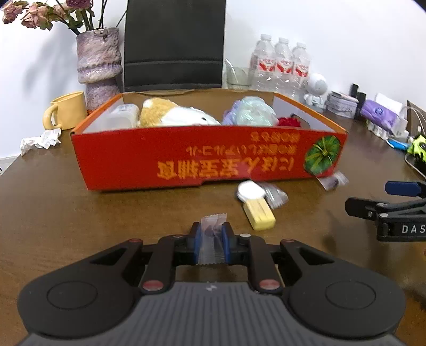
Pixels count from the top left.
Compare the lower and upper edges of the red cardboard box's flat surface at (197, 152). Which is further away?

The lower edge.

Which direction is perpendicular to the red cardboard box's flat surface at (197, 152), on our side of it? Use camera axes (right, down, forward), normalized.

x=0.18, y=0.59, z=-0.78

